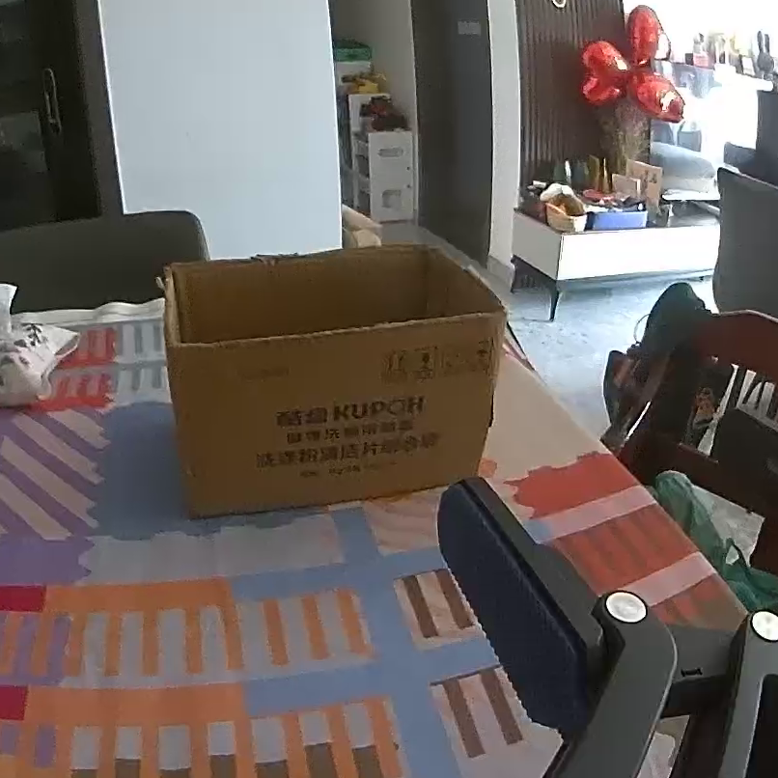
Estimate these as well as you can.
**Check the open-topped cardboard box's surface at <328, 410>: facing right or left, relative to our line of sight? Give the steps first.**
Normal (right, down, forward): (0.29, 0.54, -0.79)
Result: right

